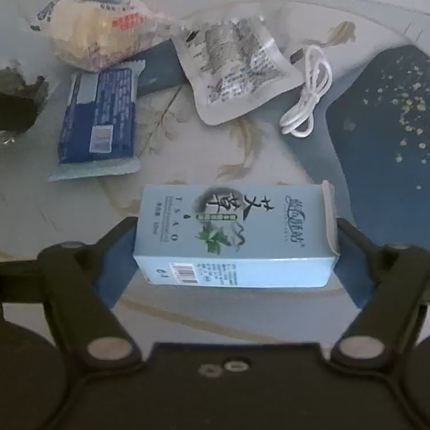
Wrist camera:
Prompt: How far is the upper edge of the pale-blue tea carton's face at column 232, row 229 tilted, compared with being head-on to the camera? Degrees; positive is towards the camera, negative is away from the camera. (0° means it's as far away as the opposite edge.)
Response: -28

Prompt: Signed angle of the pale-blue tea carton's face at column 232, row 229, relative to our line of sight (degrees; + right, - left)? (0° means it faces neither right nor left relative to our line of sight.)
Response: -3

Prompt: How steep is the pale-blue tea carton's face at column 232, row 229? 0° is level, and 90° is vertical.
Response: 3°.

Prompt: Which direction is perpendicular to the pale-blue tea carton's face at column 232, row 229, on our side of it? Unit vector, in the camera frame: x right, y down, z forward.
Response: [-0.09, -0.50, -0.86]

